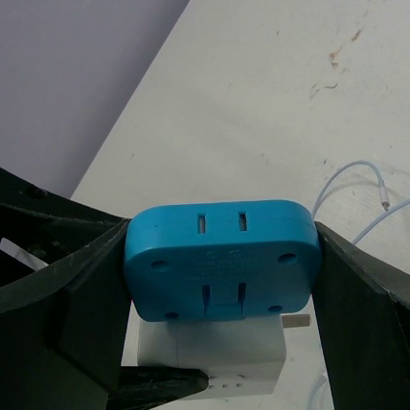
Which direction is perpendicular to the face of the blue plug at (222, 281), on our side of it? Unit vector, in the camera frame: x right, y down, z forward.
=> x=0.03, y=0.74, z=-0.68
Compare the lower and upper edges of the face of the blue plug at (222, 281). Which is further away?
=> The lower edge
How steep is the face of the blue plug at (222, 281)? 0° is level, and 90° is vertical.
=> 71°
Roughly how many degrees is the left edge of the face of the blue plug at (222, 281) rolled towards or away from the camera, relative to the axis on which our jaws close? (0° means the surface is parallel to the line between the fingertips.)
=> 4° towards the camera
